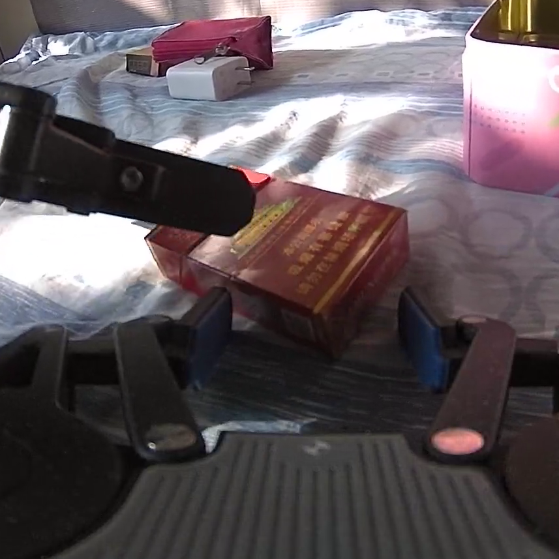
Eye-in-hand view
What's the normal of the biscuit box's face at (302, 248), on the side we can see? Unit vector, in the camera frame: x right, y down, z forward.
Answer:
x=-0.20, y=-0.66, z=-0.73
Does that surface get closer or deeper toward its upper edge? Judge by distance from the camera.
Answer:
deeper
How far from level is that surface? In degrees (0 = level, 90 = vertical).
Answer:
7°
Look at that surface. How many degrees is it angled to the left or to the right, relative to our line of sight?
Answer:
14° to the left
